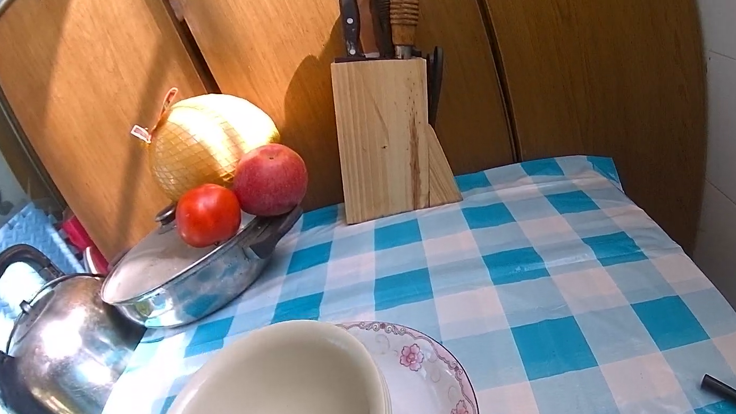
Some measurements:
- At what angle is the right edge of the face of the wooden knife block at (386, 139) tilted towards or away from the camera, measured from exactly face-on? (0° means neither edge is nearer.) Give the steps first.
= Normal (right, down, forward): x=-0.03, y=0.40, z=-0.92
Result: 0 degrees
